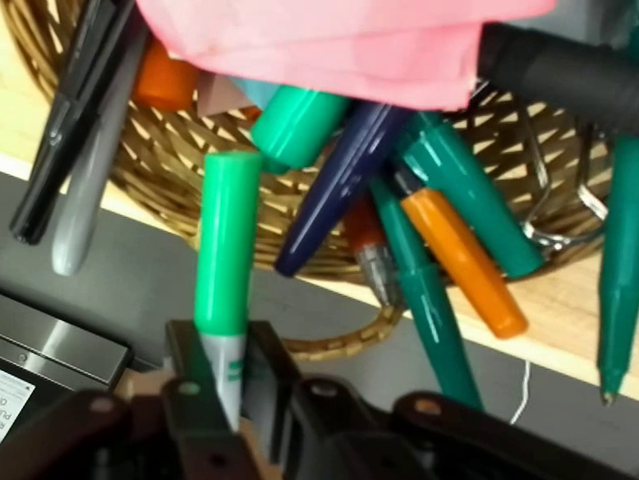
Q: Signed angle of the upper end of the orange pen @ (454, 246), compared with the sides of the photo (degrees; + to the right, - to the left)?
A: -36
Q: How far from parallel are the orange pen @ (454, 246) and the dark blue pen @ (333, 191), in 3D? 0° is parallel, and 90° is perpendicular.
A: 71°.
